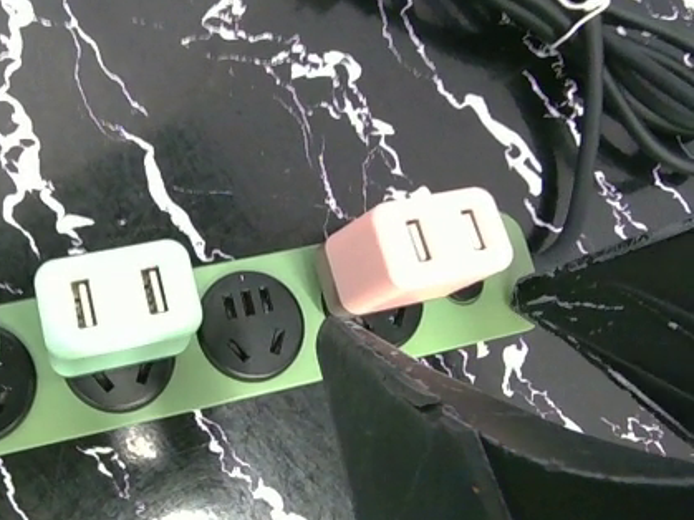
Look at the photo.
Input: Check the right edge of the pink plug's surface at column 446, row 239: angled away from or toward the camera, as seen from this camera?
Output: away
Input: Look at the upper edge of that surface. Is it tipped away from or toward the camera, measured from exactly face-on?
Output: away
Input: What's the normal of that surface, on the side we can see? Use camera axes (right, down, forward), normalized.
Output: x=0.42, y=-0.26, z=-0.87
